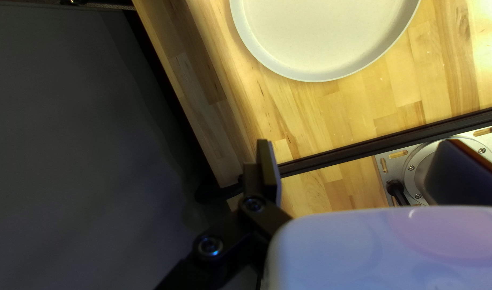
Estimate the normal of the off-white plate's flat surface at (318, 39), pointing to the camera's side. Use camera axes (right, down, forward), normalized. (-0.16, 0.39, -0.91)
